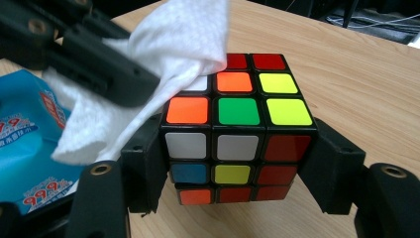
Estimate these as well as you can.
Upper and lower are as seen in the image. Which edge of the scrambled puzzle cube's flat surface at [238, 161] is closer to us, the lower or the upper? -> The upper edge
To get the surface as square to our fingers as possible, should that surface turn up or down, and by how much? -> Turn it 24 deg up
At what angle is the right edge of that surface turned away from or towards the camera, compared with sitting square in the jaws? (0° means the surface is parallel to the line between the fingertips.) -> 1 deg away from the camera
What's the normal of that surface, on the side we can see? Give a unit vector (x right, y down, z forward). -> x=0.02, y=0.66, z=-0.75
